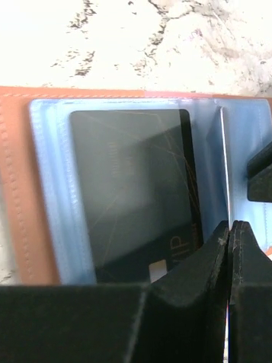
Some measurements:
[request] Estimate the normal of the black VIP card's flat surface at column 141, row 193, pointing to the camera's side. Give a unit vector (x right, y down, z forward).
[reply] x=0.44, y=0.02, z=-0.90
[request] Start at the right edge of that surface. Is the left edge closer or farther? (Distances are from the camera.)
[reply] closer
